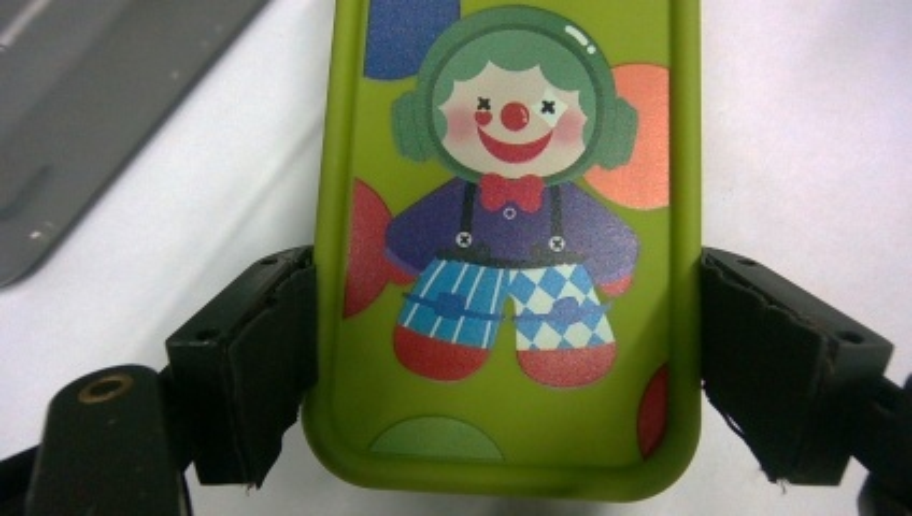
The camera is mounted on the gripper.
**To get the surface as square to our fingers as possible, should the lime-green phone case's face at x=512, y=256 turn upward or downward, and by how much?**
turn it 24° down

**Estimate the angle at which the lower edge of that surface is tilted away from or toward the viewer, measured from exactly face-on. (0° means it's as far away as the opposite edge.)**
6° toward

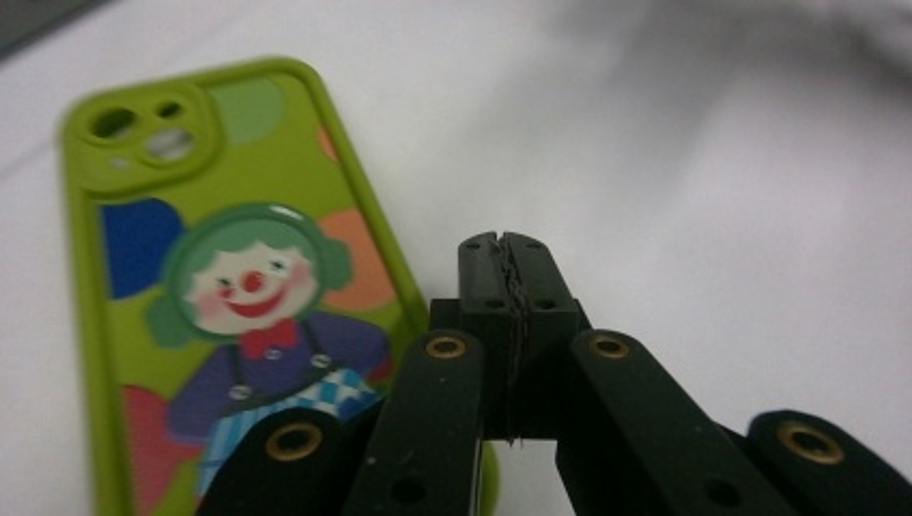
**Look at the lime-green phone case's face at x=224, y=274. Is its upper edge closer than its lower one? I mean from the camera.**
no

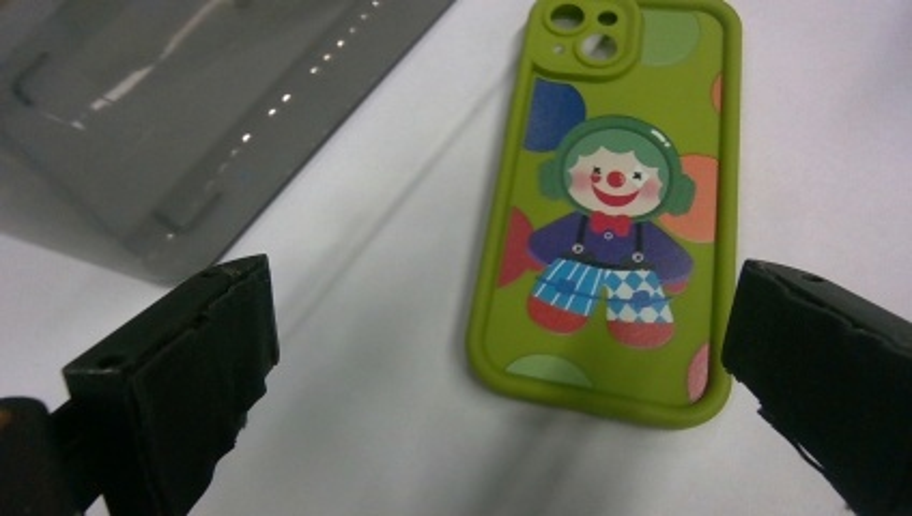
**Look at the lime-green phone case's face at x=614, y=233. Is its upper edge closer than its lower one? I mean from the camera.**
no

